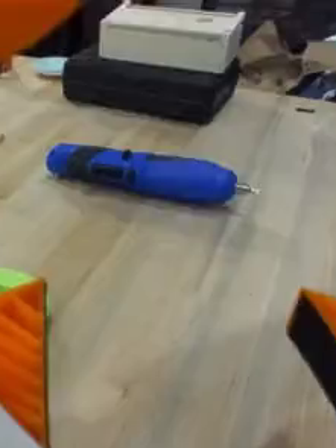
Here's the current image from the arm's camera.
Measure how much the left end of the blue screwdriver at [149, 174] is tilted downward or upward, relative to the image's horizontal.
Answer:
10 degrees up
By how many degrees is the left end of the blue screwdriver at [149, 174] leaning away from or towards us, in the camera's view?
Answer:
13 degrees away
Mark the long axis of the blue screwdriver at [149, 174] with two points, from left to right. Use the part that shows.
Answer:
[47, 156] and [257, 193]
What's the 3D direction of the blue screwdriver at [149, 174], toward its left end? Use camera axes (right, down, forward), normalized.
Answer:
[-0.96, -0.21, 0.16]
